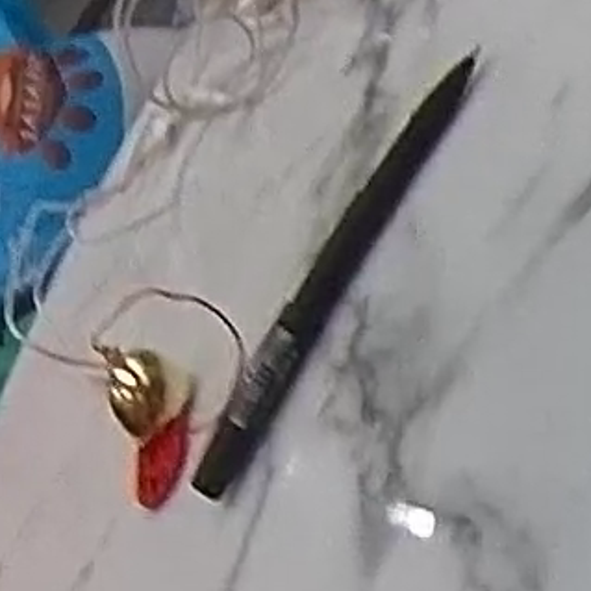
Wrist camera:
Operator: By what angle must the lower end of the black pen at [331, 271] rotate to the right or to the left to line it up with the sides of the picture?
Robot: Turn it 32° right.
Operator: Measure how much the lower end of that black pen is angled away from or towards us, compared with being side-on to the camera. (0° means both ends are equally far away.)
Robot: 5° towards.
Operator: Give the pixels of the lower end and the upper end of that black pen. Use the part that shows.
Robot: [204, 497] and [477, 56]
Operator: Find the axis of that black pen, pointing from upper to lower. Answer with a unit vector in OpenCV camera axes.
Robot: x=-0.54, y=0.84, z=-0.06
